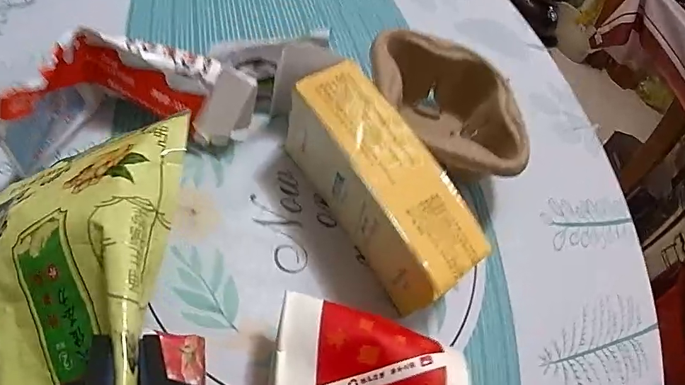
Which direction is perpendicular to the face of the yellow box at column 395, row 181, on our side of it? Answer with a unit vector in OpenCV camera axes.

x=0.24, y=-0.52, z=-0.82

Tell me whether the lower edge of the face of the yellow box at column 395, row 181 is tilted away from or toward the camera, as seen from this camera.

toward

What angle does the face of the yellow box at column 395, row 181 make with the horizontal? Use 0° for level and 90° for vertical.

2°

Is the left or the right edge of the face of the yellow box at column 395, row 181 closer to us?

left

